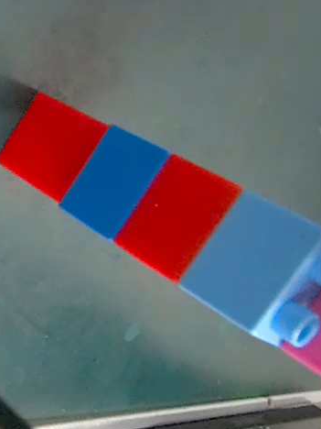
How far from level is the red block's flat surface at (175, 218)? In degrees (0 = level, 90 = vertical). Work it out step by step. Normal (right, down, forward): x=-0.40, y=-0.16, z=-0.90
Up: x=0.78, y=0.46, z=-0.42
Result: 89 degrees
